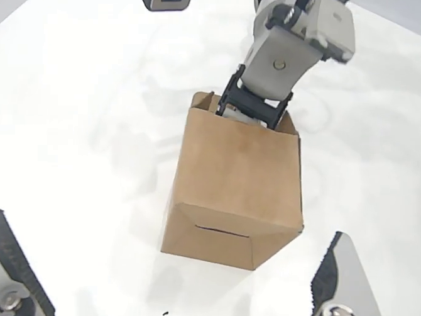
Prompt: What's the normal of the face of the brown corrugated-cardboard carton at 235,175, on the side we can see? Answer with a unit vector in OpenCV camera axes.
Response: (0.23, -0.62, -0.75)

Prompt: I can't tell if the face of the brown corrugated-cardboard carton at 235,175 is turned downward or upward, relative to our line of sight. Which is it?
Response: upward

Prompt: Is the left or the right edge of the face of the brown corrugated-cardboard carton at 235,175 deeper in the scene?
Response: the right edge

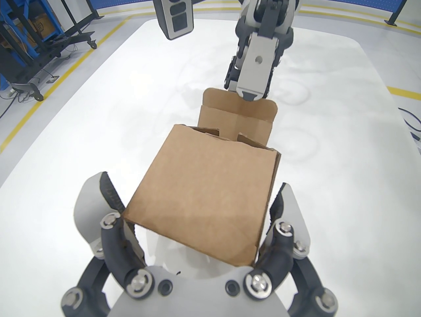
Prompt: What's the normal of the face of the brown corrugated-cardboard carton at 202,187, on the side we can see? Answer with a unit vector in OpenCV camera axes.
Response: (0.03, -0.58, -0.82)

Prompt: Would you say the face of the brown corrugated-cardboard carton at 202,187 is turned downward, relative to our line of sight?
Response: no

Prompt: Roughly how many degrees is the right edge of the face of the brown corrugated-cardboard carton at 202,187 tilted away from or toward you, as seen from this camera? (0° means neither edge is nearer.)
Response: 0 degrees

